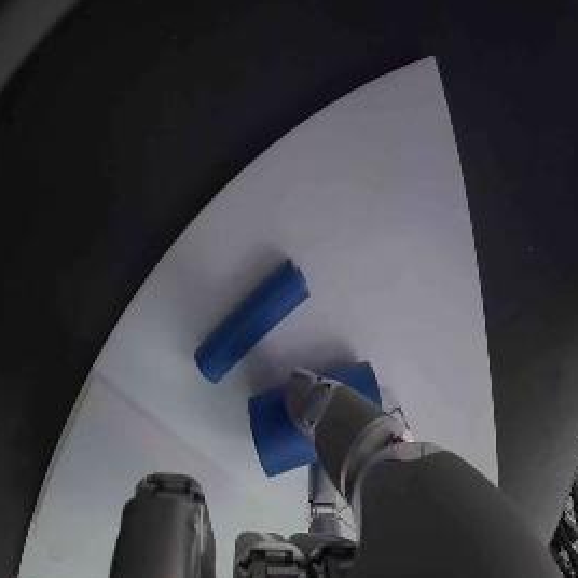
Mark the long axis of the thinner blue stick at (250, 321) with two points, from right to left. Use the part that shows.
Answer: (302, 274) and (201, 374)
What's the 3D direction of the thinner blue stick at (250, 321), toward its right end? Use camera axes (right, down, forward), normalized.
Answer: (0.81, -0.57, -0.12)
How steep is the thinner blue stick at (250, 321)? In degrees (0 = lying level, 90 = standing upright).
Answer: 1 degree.
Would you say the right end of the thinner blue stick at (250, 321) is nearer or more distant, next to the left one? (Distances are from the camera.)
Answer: Nearer.
